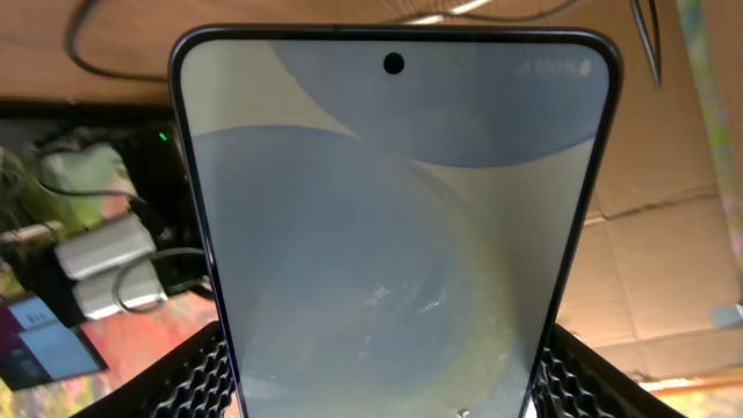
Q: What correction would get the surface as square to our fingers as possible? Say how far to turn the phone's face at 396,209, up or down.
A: Turn it 1° down
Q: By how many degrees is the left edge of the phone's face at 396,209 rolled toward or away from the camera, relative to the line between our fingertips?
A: 1° away from the camera
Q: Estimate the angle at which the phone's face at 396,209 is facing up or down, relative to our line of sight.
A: 25° down
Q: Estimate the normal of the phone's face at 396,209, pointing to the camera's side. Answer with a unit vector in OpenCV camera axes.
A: [-0.03, 0.42, -0.91]
